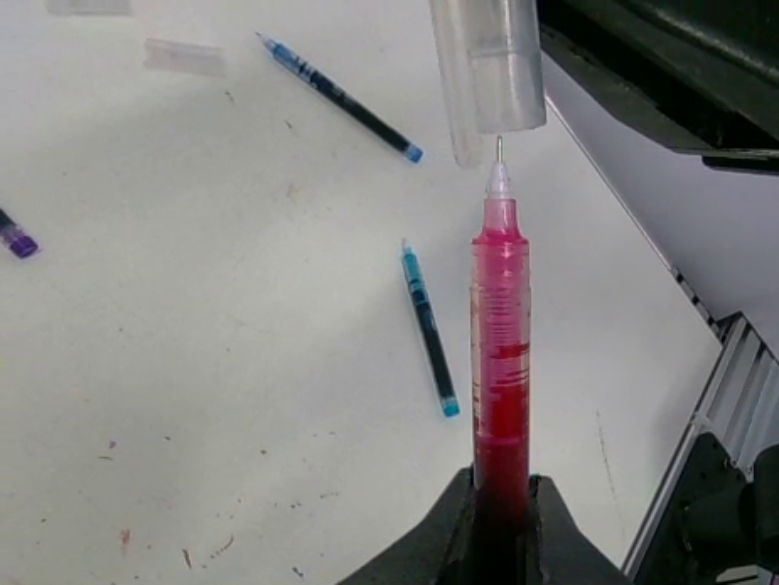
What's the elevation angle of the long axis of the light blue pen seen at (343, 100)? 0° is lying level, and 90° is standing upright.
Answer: 1 degree
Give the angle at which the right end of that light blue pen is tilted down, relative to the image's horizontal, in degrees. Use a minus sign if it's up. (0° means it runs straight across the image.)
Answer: 37
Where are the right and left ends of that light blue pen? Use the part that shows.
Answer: (420, 159) and (256, 35)
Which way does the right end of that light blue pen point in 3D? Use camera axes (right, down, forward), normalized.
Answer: x=0.82, y=0.51, z=0.24
